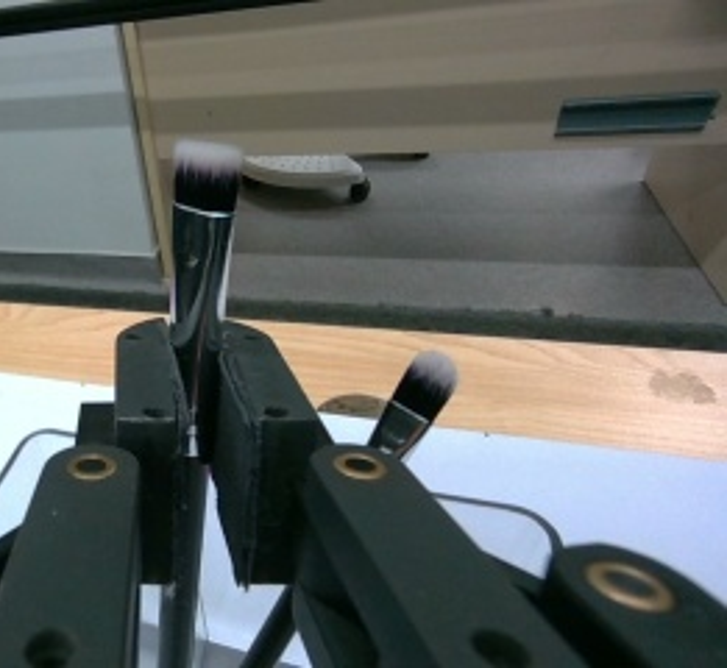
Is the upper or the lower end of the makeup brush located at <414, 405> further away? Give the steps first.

Ends: upper <446, 355>; lower <383, 453>
Axis, lower to upper (right, down, forward): [0.45, -0.85, -0.27]
Result: The lower end.

